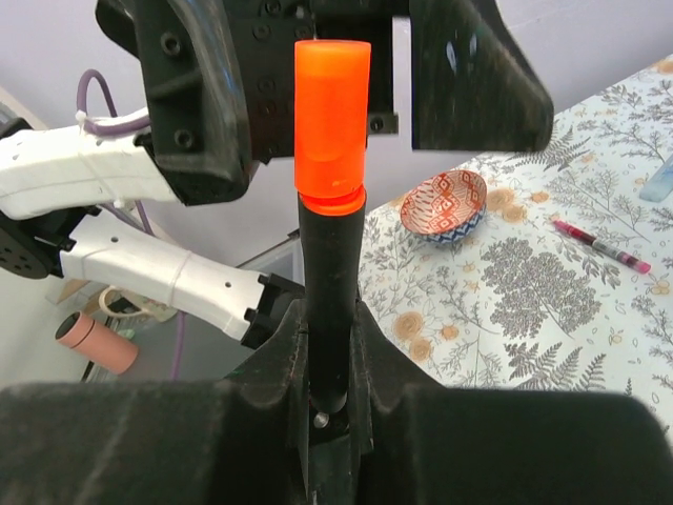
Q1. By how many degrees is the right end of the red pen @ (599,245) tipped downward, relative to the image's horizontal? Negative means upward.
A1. 27

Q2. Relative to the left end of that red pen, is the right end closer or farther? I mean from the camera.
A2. closer

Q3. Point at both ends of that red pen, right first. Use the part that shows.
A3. (648,270) and (554,221)

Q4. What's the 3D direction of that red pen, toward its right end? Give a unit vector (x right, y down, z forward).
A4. [0.35, 0.45, -0.82]

